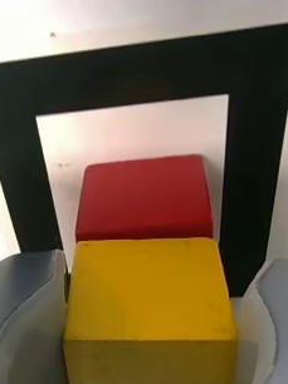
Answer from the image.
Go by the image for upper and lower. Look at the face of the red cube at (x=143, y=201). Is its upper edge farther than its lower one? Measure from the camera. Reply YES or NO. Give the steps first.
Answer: Normal (right, down, forward): x=-0.06, y=-0.85, z=-0.53
Result: YES
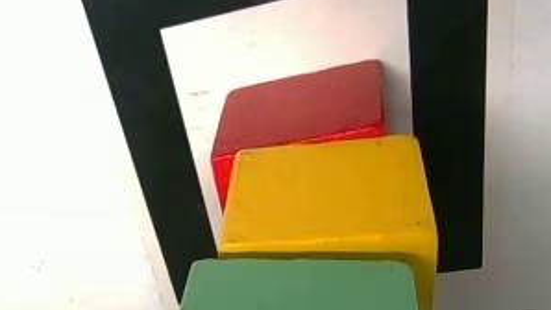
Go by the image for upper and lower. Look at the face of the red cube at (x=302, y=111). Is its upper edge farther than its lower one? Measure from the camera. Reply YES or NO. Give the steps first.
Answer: Normal (right, down, forward): x=-0.18, y=-0.88, z=-0.44
Result: YES
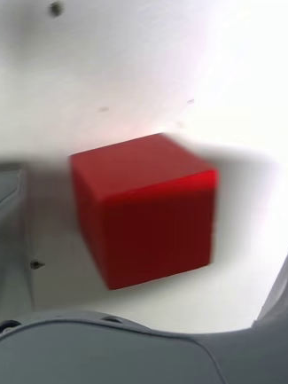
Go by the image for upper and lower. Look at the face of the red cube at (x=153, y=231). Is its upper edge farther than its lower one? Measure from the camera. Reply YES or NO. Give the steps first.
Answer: Normal (right, down, forward): x=0.40, y=0.39, z=-0.83
Result: NO
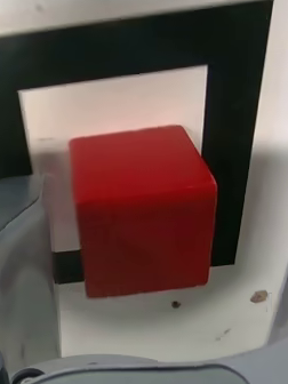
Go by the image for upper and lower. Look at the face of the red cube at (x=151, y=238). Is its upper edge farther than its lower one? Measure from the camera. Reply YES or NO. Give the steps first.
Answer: Normal (right, down, forward): x=0.20, y=0.49, z=-0.85
Result: NO
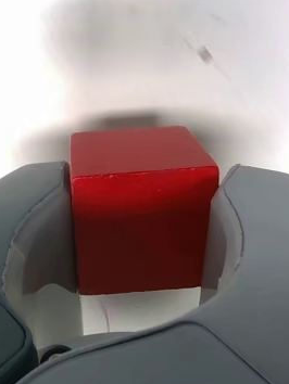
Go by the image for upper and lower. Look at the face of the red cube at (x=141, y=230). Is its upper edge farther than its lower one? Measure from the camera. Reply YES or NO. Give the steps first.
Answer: Normal (right, down, forward): x=0.15, y=0.36, z=-0.92
Result: NO
